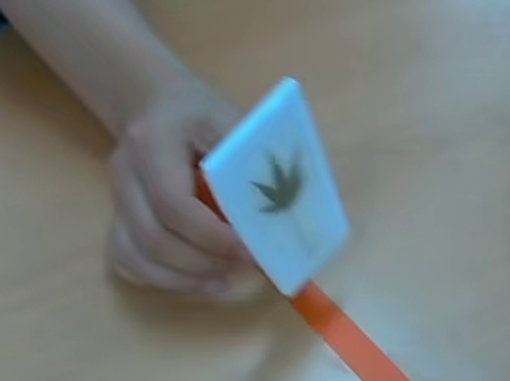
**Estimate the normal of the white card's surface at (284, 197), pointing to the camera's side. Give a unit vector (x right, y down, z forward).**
[0.76, 0.15, -0.63]

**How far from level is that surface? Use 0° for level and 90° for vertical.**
77°.

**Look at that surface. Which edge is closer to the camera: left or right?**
The left edge.

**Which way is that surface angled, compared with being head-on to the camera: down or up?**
Down.

